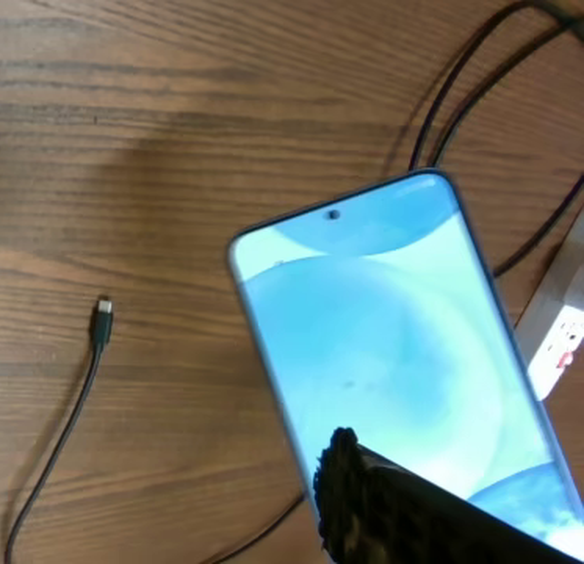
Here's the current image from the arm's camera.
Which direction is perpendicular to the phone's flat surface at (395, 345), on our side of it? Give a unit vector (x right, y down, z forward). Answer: [0.15, 0.09, -0.98]
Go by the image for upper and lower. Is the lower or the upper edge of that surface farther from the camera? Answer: The lower edge.
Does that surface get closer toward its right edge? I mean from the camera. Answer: Nope.
